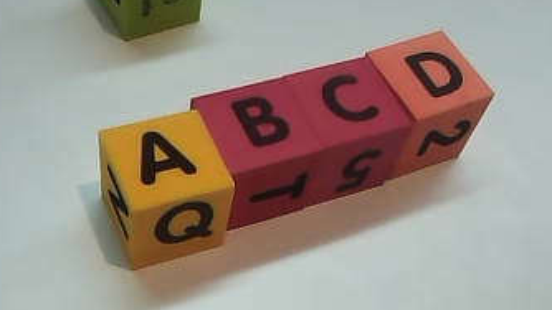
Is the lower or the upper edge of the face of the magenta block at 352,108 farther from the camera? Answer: upper
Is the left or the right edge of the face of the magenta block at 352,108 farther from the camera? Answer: right
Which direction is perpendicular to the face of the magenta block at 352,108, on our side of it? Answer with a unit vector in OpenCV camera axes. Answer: x=0.17, y=-0.63, z=-0.76
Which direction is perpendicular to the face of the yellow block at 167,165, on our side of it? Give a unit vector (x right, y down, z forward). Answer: x=0.16, y=-0.62, z=-0.76
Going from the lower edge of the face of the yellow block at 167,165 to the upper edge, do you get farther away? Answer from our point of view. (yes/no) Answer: yes
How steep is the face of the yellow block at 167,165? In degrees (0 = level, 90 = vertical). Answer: 1 degree
